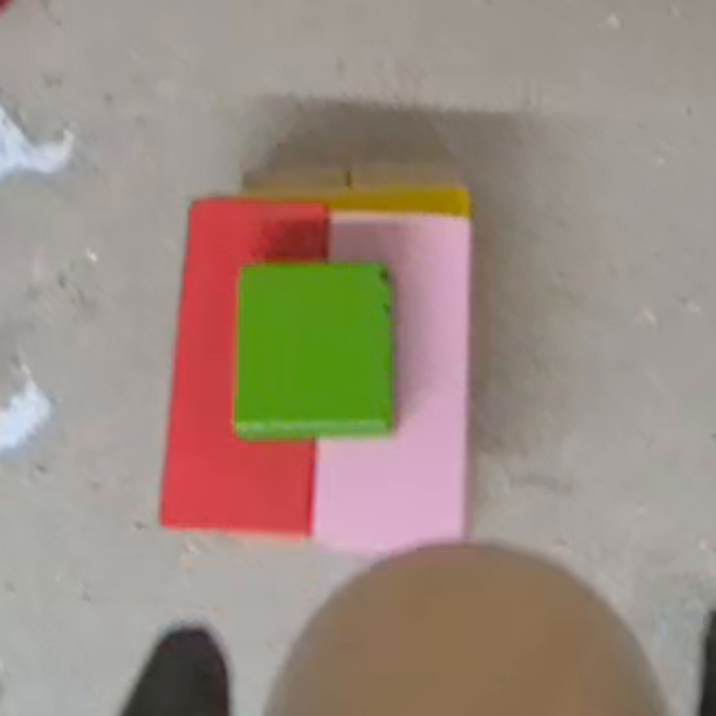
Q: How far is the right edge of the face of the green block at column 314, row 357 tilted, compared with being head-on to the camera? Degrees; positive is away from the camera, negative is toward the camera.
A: -8
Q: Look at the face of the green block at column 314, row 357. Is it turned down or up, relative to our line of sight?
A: Up
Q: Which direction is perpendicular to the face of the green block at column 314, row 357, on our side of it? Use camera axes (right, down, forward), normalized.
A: [-0.11, -0.16, -0.98]
